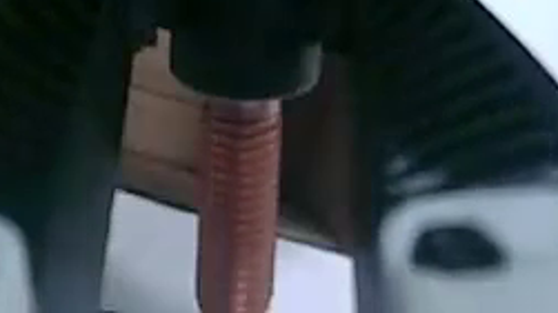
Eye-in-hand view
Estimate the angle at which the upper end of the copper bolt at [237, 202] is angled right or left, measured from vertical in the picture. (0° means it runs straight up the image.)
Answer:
Left by 1°.
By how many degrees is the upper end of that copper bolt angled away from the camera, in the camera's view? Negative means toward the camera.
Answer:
-36
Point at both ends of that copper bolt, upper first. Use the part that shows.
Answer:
[235, 100] and [239, 312]
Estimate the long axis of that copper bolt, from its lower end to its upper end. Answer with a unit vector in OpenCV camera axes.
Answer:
(-0.01, -0.83, -0.55)
